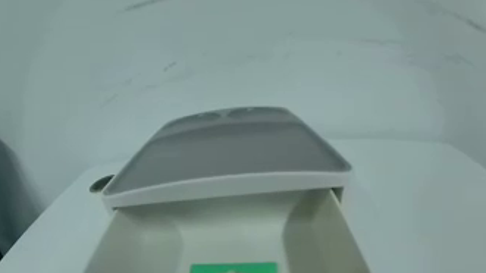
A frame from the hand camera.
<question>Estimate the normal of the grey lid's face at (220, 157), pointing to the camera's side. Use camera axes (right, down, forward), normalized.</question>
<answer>[-0.08, -0.95, -0.30]</answer>
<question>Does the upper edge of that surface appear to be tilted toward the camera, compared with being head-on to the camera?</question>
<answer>no</answer>
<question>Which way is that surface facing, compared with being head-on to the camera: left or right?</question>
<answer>left</answer>
